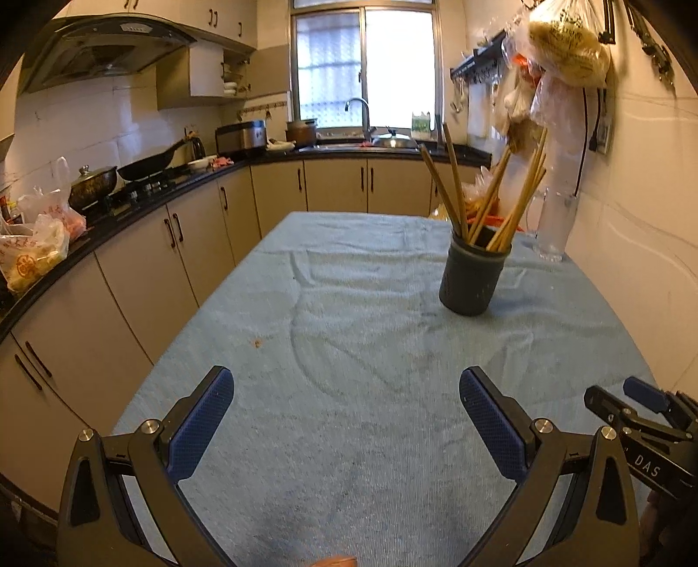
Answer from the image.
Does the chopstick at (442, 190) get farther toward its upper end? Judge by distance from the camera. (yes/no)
No.
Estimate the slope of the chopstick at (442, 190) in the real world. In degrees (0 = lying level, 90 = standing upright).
56 deg.
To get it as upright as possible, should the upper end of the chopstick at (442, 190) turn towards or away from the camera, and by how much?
Turn it away from the camera by 23 deg.
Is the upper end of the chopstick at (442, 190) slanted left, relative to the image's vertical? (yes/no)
Yes.
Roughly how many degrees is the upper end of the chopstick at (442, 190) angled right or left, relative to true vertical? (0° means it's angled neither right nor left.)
Left by 28 deg.
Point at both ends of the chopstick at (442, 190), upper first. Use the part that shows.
(420, 145) and (461, 237)
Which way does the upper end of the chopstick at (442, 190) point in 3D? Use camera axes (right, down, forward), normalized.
[-0.54, -0.59, -0.60]
